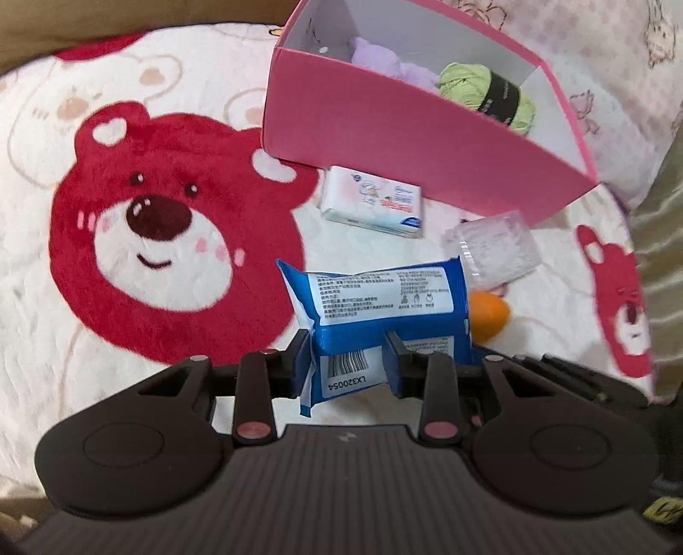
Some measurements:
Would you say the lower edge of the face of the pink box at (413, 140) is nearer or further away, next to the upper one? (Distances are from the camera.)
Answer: further away
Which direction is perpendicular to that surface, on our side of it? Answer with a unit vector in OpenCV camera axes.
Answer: [-0.13, 0.94, -0.30]
